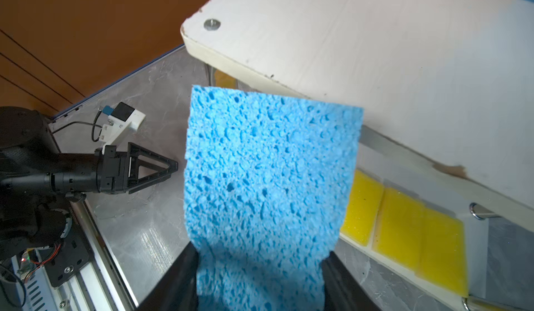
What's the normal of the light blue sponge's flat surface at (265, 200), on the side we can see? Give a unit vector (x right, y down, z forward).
[-0.07, 0.07, -0.99]
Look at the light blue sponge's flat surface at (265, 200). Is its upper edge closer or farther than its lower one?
closer
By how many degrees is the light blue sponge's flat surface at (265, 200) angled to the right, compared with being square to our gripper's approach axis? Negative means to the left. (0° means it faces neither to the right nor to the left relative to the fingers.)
-8
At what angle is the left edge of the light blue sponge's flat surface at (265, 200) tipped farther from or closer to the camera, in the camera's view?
farther by 5 deg
